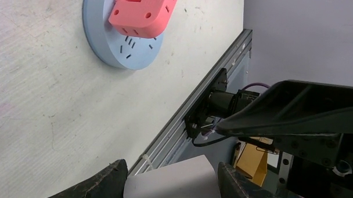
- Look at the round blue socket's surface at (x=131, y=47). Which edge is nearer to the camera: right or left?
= Left
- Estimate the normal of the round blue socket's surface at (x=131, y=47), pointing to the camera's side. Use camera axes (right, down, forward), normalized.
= (0.84, 0.22, -0.50)
